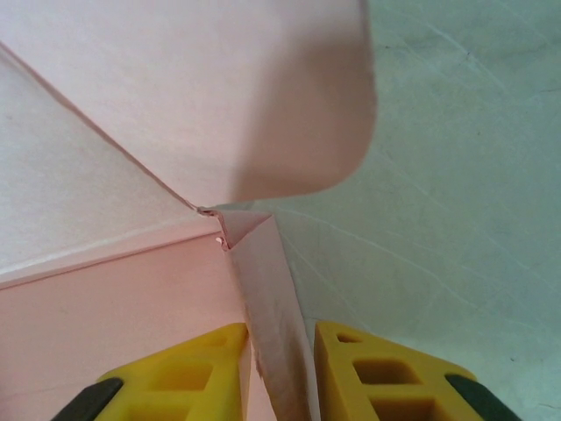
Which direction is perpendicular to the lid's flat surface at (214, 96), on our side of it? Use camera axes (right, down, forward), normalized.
x=-0.17, y=0.14, z=-0.98
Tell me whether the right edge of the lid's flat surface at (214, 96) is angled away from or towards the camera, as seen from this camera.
Towards the camera.
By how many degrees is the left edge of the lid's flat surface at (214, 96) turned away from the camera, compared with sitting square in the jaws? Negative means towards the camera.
10
